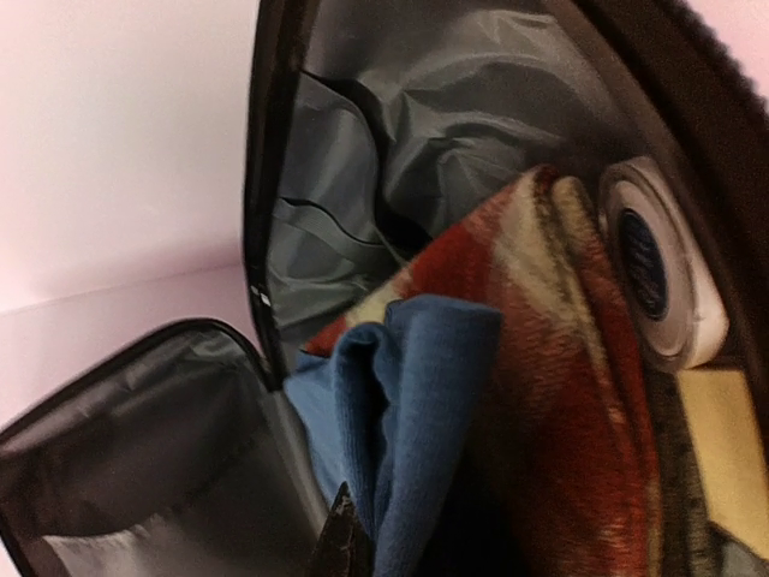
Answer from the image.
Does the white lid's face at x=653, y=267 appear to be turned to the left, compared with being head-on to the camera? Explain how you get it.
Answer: Normal (right, down, forward): [-0.94, 0.29, 0.17]
Result: yes
